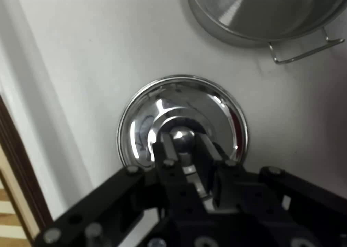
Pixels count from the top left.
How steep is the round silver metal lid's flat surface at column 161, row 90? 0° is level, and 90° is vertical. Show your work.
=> Normal (right, down, forward): [0.02, -0.01, -1.00]
Up: [0.03, 0.01, -1.00]
Result: 1 deg.
